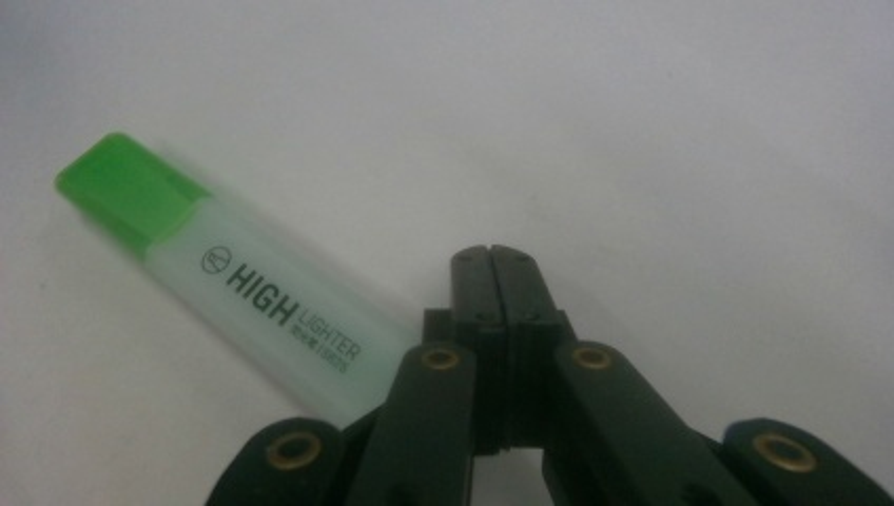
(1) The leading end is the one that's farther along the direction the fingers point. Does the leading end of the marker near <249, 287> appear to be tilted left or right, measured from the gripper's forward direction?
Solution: Left
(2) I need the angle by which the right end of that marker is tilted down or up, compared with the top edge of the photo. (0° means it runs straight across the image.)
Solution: Down by 38 degrees
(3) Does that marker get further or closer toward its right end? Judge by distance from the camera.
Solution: Closer
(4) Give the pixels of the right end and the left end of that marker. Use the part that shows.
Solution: <388, 394> and <81, 156>
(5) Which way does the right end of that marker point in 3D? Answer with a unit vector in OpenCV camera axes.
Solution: [0.81, 0.58, -0.10]
